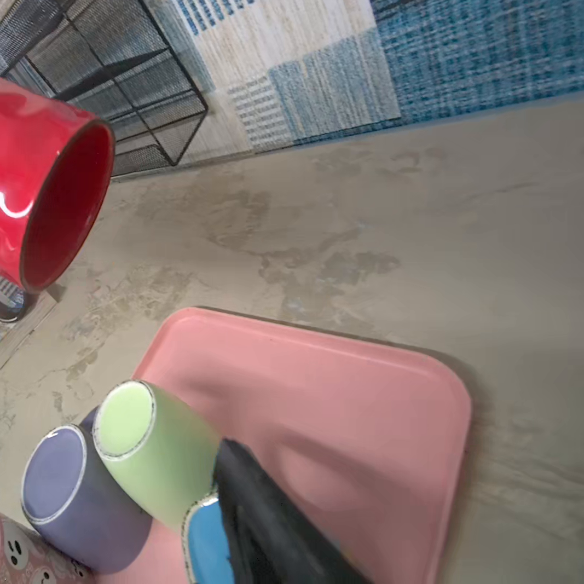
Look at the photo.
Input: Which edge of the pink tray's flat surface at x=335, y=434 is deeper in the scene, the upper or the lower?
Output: upper
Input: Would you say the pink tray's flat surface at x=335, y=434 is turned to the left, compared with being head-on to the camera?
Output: yes
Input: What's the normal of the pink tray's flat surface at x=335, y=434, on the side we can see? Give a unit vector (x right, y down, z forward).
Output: [-0.33, -0.61, -0.72]
